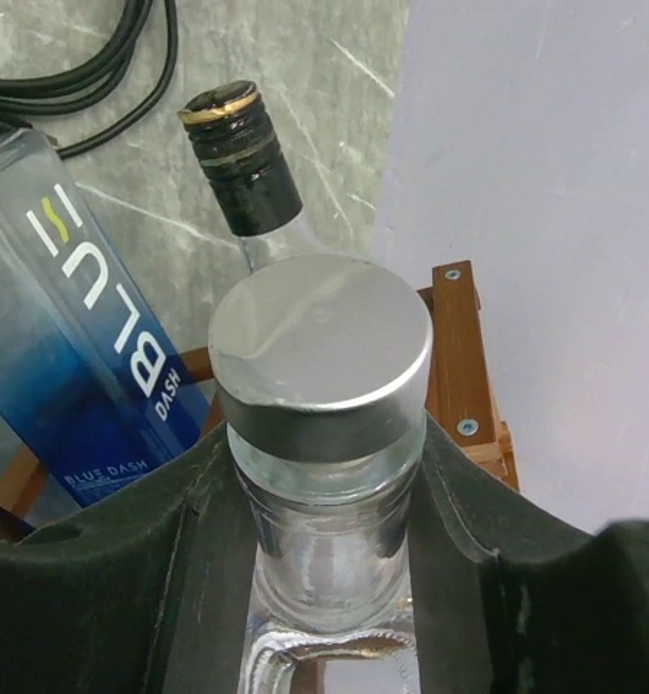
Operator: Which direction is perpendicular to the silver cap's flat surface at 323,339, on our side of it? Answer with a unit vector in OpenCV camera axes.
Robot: x=-0.05, y=-0.62, z=-0.79
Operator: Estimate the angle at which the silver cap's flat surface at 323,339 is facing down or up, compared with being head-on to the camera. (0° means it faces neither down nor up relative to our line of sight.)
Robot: up by 39°
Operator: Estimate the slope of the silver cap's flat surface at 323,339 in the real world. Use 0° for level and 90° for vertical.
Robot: 67°
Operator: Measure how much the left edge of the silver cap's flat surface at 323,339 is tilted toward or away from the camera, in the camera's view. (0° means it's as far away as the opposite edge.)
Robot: away by 3°
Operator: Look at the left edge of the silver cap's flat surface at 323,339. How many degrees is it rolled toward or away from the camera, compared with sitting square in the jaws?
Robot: 0°
